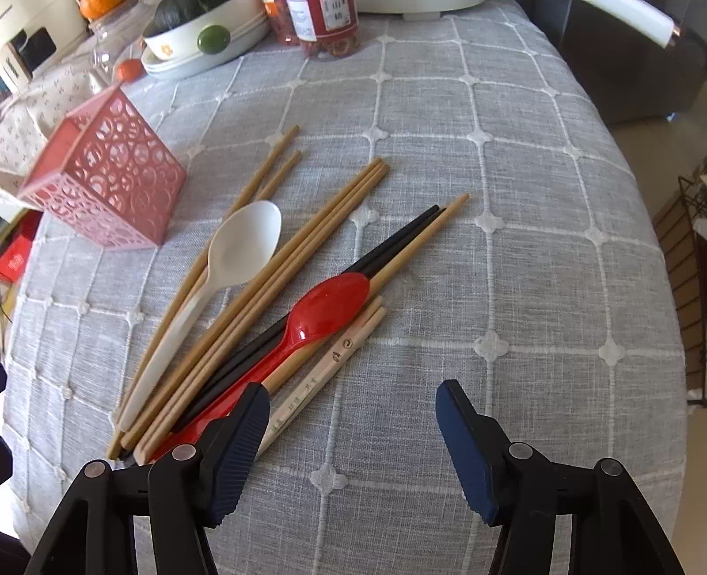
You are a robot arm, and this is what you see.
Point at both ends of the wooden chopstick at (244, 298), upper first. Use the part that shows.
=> (380, 159) and (125, 449)
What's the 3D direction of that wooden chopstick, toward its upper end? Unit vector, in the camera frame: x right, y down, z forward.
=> x=0.64, y=-0.74, z=0.22
